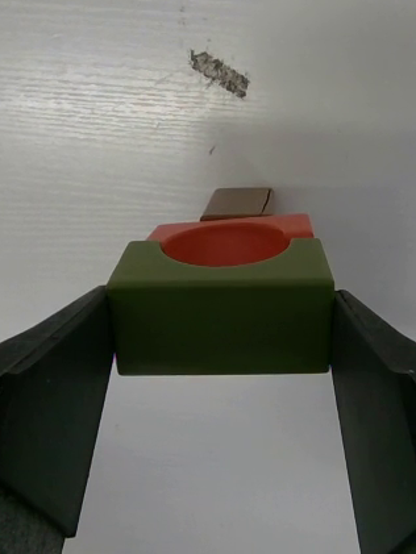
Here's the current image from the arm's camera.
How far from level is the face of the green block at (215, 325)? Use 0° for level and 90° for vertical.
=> 4 degrees
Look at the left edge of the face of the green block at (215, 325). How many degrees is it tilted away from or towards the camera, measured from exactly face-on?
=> away from the camera by 6 degrees
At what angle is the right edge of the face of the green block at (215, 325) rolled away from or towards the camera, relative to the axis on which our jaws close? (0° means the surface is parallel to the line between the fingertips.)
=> towards the camera by 2 degrees
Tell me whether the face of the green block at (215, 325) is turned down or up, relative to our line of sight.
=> down
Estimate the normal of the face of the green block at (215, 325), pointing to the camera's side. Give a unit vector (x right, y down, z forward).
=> [-0.10, 0.40, -0.91]
